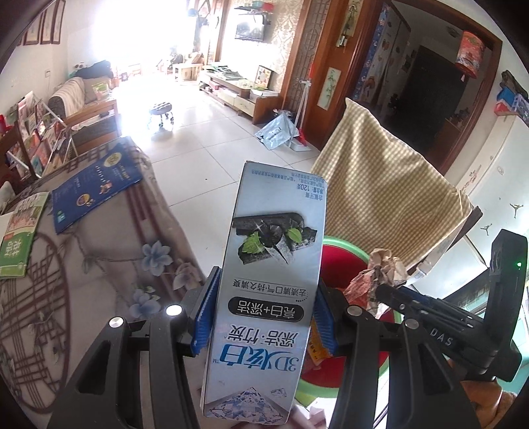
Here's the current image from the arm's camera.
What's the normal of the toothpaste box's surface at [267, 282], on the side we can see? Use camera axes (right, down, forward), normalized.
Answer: (0.10, -0.31, -0.95)
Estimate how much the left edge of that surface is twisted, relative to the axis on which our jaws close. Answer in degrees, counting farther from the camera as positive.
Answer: -5
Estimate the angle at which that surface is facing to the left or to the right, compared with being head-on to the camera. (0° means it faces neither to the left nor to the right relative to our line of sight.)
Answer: 6 degrees right
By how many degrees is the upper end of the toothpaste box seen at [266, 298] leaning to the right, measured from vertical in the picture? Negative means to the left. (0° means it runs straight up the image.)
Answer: 11
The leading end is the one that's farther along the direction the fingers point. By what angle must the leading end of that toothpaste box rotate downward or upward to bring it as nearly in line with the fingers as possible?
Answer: Turn it 58 degrees down
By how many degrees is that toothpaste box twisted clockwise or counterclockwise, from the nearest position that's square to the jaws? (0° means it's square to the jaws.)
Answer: 13 degrees CW
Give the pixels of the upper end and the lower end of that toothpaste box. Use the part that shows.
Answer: [290, 167] and [238, 424]
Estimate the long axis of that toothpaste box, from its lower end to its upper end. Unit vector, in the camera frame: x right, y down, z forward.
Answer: (0.19, -0.93, 0.33)
